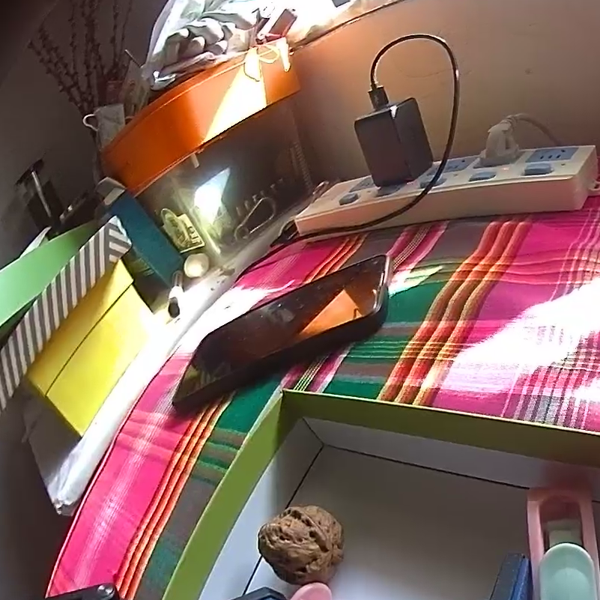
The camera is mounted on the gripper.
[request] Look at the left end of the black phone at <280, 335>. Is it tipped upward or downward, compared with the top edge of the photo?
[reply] Down.
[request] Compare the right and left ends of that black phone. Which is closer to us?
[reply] Right.
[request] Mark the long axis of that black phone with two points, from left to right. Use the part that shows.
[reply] <169, 397> and <398, 284>
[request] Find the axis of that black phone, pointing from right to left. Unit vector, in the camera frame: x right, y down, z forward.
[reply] [-0.86, 0.36, 0.37]
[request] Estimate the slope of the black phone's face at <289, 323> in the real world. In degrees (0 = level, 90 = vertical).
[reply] 1°.
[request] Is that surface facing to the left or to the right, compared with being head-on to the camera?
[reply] Left.
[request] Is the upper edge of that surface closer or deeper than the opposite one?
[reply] Deeper.
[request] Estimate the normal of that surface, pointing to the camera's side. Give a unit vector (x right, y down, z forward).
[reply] [-0.49, -0.78, -0.39]
